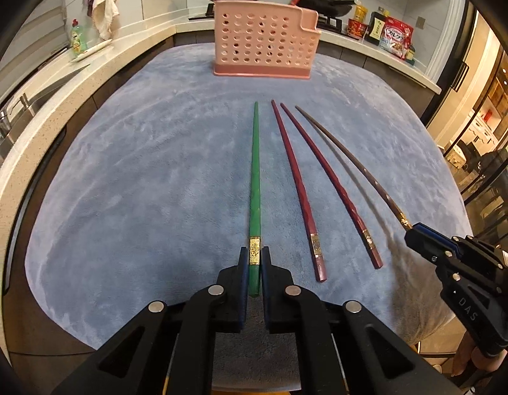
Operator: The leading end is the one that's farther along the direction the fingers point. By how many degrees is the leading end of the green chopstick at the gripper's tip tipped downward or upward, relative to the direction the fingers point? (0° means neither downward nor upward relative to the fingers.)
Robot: 37° up
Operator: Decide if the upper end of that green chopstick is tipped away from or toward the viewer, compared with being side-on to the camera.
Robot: away
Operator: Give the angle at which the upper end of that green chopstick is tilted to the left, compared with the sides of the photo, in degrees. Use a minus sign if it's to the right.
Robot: 0
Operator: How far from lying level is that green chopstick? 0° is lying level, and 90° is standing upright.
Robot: 8°
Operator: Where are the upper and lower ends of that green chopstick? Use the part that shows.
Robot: (x=256, y=102) and (x=254, y=297)
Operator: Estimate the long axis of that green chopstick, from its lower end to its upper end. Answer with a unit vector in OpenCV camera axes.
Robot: [0.01, -0.78, 0.62]
